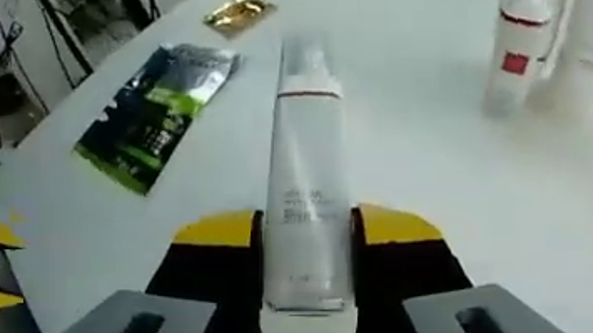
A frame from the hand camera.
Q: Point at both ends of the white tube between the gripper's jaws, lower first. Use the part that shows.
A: (310, 311) and (305, 39)
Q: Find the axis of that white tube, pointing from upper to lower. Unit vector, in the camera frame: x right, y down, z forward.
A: x=0.00, y=0.87, z=-0.49
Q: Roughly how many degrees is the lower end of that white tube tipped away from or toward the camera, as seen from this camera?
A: 33° toward the camera
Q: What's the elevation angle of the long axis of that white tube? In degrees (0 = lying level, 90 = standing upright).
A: 3°
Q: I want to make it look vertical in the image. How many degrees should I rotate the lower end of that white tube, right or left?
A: Turn it 1° left
